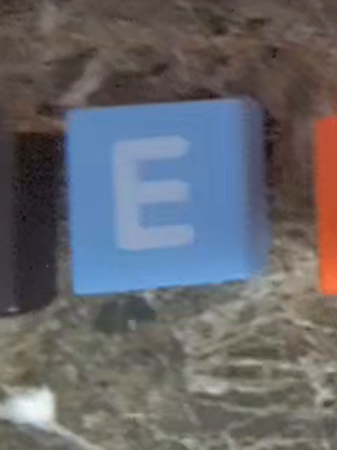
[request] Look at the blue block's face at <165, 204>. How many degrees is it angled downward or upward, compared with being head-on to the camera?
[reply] downward by 2 degrees
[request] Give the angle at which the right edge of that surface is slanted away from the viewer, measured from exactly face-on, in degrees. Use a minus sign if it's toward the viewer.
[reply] -19
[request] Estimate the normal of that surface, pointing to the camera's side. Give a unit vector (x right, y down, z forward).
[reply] [-0.32, 0.06, -0.95]
